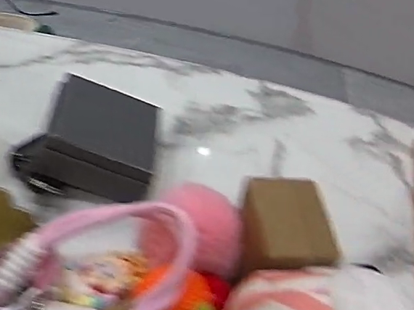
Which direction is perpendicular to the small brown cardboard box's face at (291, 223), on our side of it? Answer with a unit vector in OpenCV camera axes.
x=0.18, y=-0.74, z=-0.65
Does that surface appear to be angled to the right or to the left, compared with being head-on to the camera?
to the right
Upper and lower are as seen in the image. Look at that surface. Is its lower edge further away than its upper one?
no
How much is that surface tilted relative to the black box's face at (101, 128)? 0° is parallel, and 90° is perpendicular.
19°
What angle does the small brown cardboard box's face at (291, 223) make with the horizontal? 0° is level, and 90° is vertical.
1°
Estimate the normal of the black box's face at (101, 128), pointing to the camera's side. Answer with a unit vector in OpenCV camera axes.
x=0.48, y=-0.65, z=-0.59
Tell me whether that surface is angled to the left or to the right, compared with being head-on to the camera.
to the right
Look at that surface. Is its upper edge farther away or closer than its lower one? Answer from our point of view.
farther away
